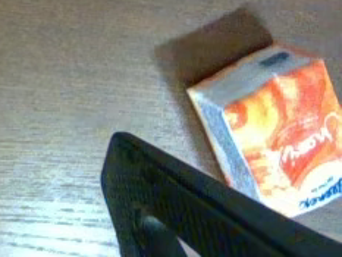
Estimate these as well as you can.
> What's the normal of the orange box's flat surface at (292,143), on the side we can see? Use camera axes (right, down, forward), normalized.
x=0.54, y=0.33, z=-0.77
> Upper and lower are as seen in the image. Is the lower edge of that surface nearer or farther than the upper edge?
Farther.
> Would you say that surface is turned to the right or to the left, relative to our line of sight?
Right.
